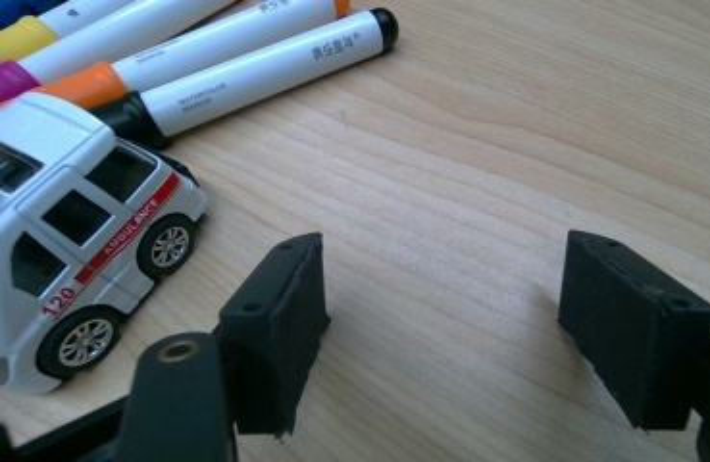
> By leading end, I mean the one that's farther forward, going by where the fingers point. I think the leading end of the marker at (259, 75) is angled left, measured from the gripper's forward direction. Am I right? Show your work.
Ends: right (396, 22); left (107, 134)
Axis, left to right (right, down, forward): [0.86, -0.47, 0.19]
Fingers: [0.11, -0.31, 0.94]
Result: no
